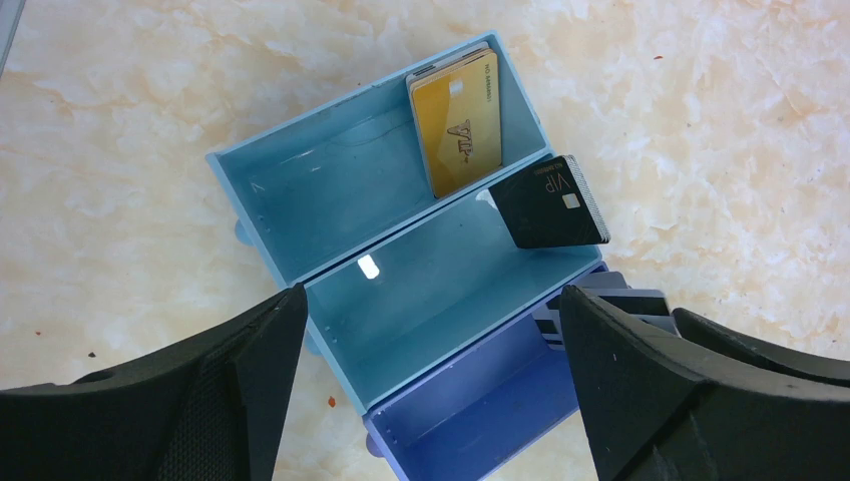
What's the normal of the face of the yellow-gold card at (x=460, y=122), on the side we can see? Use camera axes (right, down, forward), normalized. x=0.53, y=0.59, z=-0.61
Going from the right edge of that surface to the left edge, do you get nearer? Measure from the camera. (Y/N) Y
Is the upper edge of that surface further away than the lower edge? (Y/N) N
